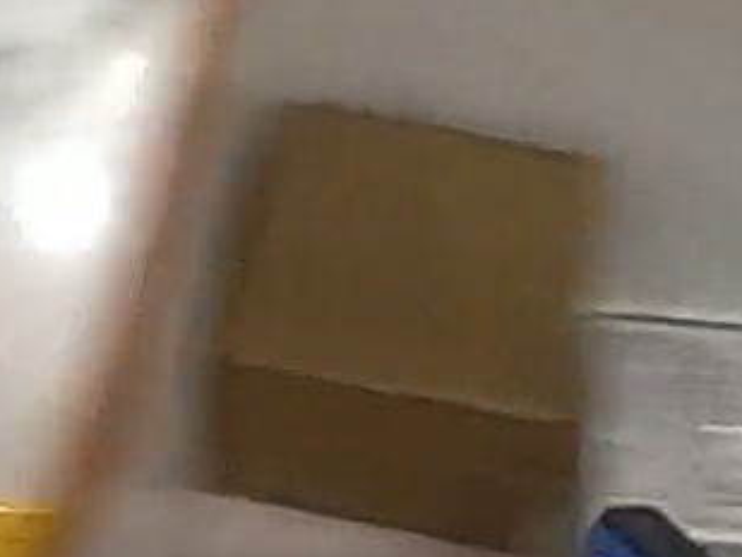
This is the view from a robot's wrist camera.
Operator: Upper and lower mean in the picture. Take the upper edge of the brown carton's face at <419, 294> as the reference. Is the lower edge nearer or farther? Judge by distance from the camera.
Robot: Nearer
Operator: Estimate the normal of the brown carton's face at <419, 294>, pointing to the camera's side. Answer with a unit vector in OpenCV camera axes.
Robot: [0.08, -0.61, -0.79]
